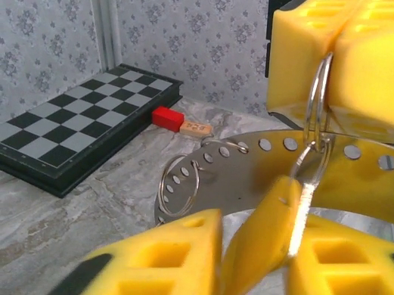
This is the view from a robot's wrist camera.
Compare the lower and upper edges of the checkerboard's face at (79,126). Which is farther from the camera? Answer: upper
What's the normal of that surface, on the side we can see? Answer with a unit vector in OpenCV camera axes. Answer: [0.03, -0.76, -0.65]
